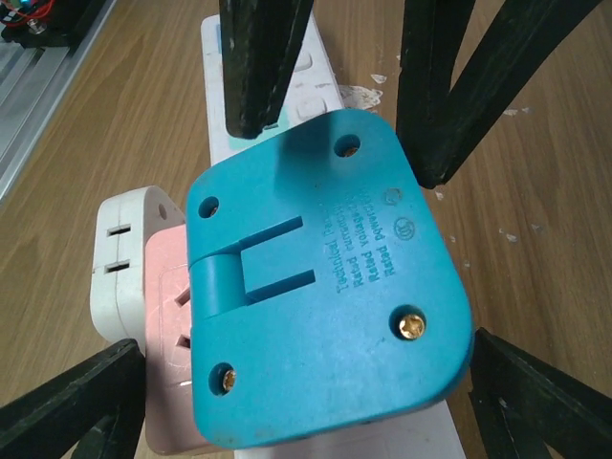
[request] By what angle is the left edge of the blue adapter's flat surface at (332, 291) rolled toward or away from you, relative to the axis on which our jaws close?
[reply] 21 degrees away from me
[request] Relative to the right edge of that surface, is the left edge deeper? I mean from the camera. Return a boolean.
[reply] true
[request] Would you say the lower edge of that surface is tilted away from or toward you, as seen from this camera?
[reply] toward me
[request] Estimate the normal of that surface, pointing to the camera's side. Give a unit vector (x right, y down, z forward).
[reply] x=-0.37, y=-0.43, z=-0.82
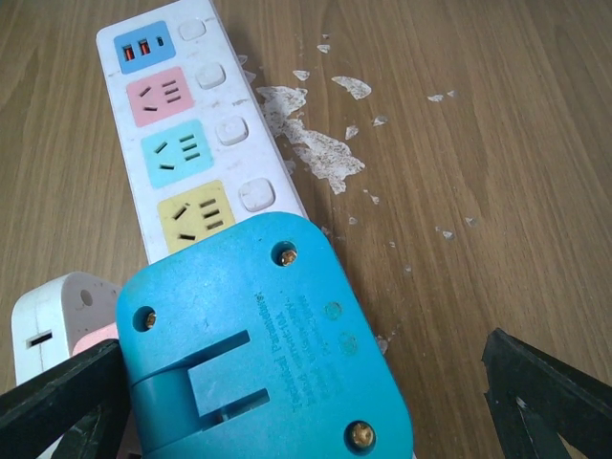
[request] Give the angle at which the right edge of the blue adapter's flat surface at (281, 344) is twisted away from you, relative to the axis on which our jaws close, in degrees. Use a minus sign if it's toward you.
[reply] -12
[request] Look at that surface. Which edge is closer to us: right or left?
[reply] the right edge
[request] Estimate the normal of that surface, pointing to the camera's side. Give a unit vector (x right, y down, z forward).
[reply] x=-0.21, y=-0.35, z=-0.91
